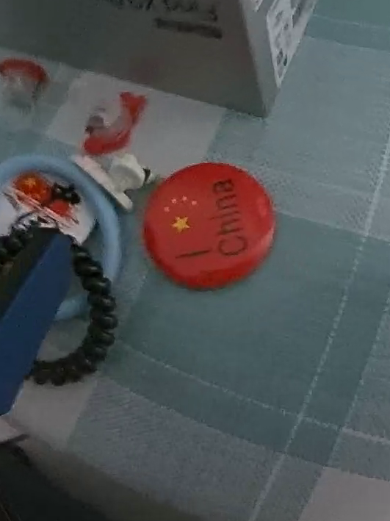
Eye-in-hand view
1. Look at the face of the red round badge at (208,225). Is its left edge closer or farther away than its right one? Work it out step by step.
Normal (right, down, forward): (-0.18, -0.23, -0.96)
Result: farther away
